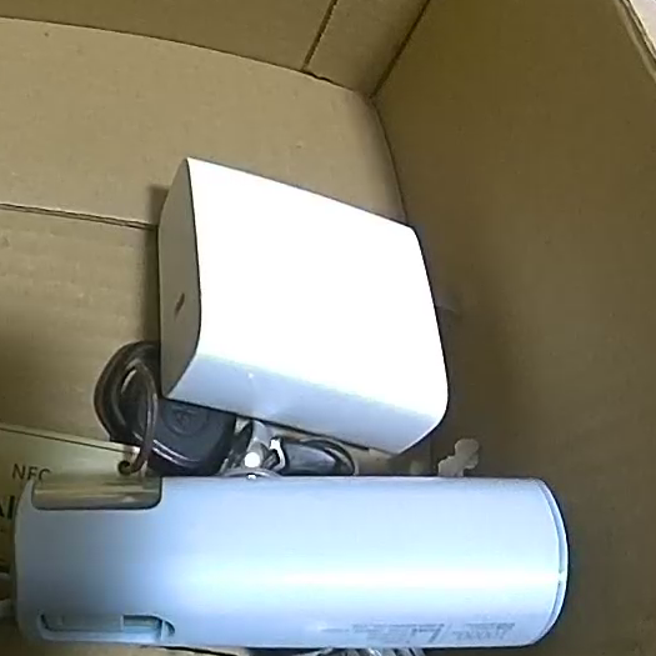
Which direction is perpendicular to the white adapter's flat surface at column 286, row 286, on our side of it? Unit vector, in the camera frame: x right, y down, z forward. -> [0.34, -0.52, -0.79]
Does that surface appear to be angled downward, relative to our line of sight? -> No
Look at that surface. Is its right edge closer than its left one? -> No
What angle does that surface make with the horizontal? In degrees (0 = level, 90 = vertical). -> 6 deg
